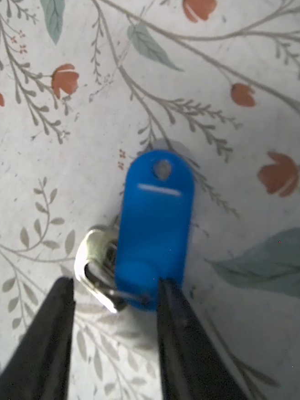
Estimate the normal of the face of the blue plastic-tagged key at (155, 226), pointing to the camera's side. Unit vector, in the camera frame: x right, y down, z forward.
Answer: x=-0.14, y=0.17, z=-0.98
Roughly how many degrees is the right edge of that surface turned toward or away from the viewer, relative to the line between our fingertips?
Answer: toward the viewer by 15°
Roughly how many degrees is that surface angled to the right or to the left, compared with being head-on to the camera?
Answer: to the left by 7°
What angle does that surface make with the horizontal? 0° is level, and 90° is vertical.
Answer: 5°
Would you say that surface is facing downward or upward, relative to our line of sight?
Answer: downward
